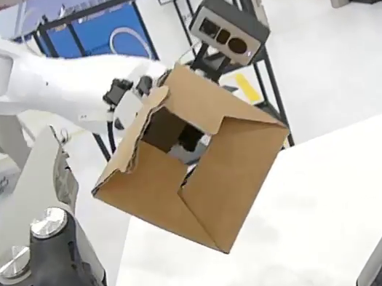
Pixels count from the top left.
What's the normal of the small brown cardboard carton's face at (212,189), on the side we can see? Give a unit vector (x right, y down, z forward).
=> x=0.08, y=-0.06, z=-0.99
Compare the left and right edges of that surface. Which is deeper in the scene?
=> right
